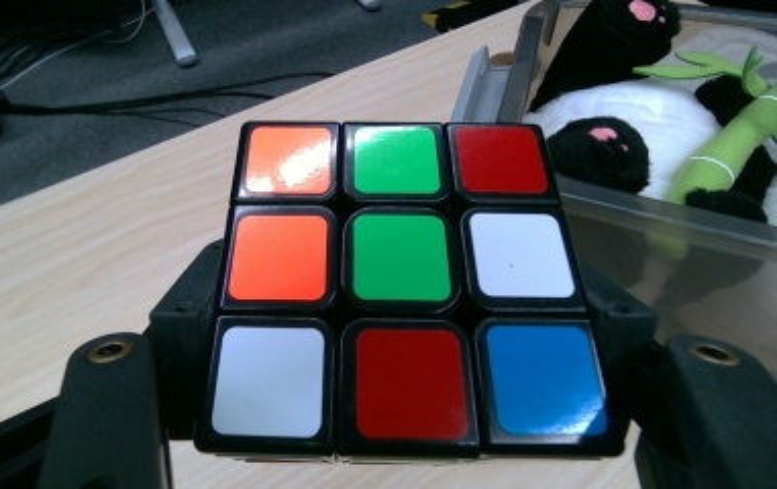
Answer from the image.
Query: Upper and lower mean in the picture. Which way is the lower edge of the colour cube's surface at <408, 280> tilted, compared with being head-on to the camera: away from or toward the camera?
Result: Toward the camera.
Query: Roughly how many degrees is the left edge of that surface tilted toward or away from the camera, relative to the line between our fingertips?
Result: 1 degree away from the camera.
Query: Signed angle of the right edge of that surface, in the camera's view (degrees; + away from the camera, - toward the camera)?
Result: 7
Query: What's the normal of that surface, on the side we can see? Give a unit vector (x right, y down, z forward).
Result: (0.07, -0.46, -0.88)
